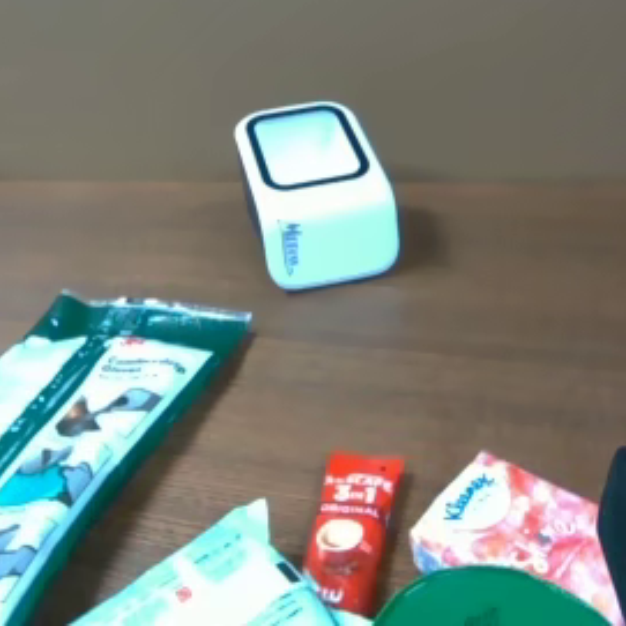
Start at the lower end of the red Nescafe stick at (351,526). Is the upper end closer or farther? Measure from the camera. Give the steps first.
Ends: upper (365,450); lower (335,607)
Axis, lower to upper (right, down, forward): x=0.19, y=-0.51, z=0.84
Result: farther

